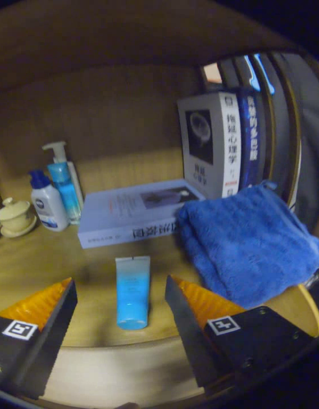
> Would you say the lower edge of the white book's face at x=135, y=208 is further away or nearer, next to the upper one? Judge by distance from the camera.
Nearer
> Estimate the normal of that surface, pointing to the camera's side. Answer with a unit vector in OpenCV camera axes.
x=-0.05, y=-0.85, z=-0.52
